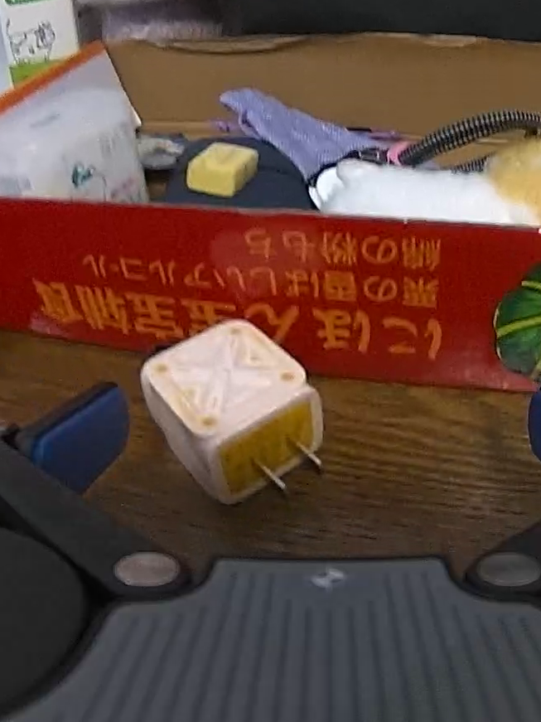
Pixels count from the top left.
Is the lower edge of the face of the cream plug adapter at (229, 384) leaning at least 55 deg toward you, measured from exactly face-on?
No
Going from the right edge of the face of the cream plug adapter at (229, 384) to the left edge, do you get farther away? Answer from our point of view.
Yes
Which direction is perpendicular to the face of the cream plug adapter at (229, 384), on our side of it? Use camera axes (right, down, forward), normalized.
[-0.09, -0.72, -0.69]
